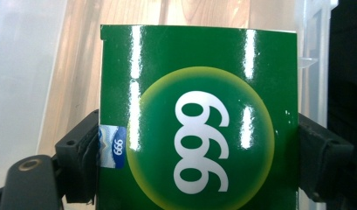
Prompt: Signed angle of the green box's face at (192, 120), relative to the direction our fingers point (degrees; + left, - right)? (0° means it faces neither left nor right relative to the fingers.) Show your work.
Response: Normal (right, down, forward): x=0.02, y=-0.03, z=-1.00
Fingers: x=-0.03, y=-0.30, z=0.95
Result: 1

